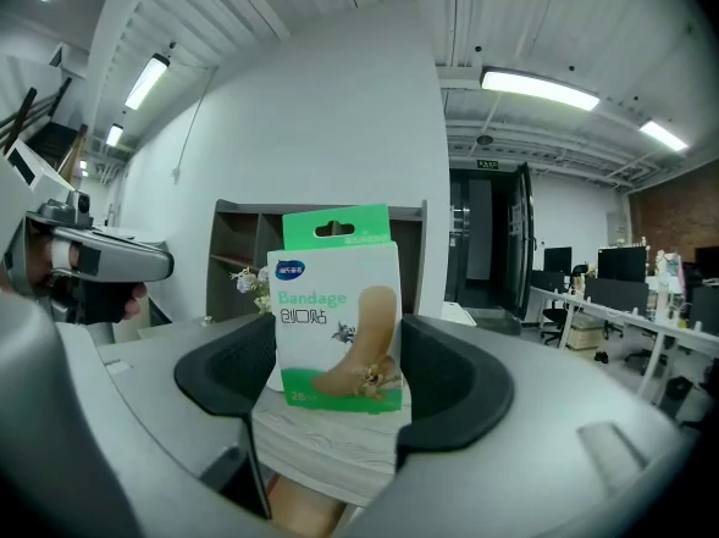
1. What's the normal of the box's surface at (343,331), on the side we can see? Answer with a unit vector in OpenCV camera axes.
(-0.02, 0.12, -0.99)
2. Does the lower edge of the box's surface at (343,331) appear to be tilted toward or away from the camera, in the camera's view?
away
